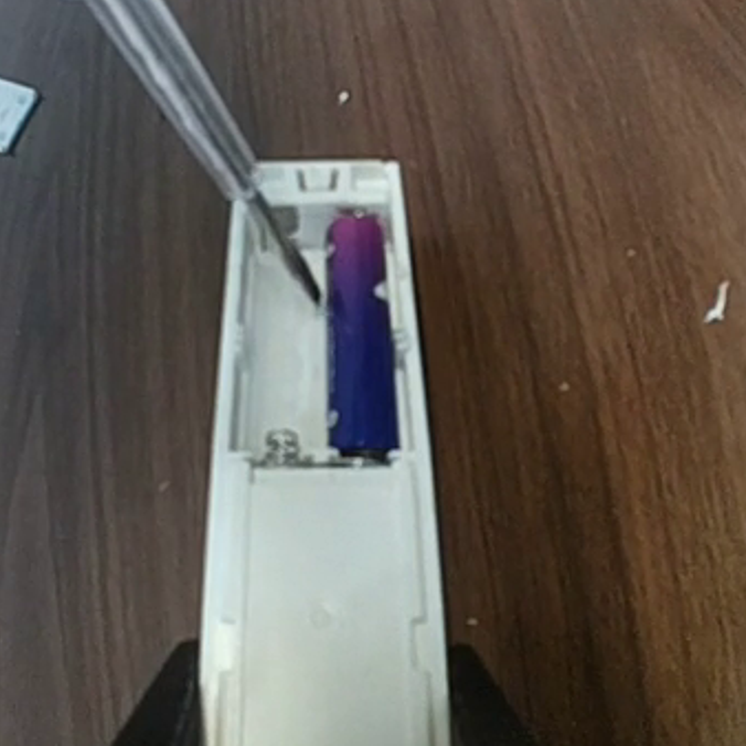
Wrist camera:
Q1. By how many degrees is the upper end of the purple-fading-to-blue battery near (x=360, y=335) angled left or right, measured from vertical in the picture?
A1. left by 1°

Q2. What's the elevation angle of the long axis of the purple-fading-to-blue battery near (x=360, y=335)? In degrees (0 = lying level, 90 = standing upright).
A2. 11°

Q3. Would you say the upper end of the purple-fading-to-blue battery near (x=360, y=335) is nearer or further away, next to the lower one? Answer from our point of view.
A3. further away

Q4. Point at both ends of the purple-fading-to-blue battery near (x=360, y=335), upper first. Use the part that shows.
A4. (x=358, y=214) and (x=362, y=456)

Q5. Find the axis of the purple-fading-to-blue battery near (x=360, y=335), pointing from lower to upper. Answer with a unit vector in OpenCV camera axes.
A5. x=-0.02, y=-0.85, z=0.52

